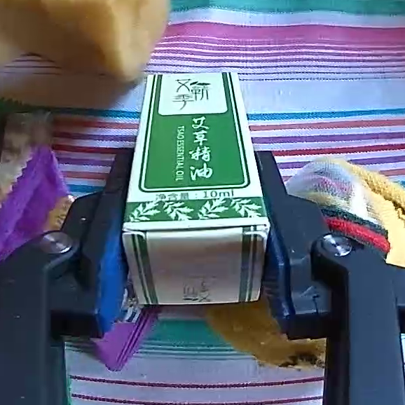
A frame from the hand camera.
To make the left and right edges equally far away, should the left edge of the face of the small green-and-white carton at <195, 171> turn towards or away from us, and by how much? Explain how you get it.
Normal (right, down, forward): [-0.02, -0.69, -0.73]
Result: Turn it 2° towards us.

